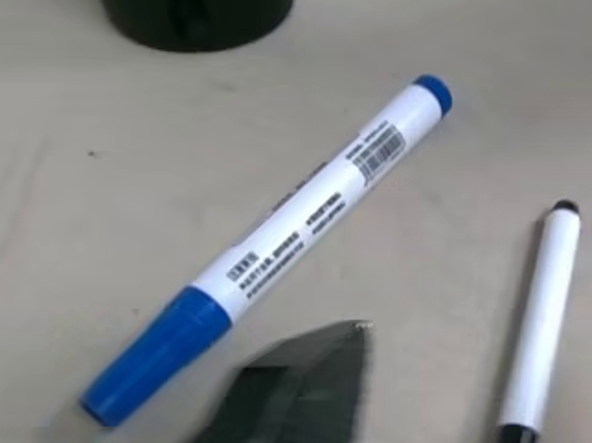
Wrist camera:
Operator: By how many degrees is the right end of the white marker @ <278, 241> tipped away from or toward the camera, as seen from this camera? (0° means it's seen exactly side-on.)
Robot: 27 deg away from the camera
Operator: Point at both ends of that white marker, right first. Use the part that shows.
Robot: <445, 87> and <92, 415>
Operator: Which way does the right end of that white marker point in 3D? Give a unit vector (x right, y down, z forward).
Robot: x=0.64, y=-0.62, z=0.45
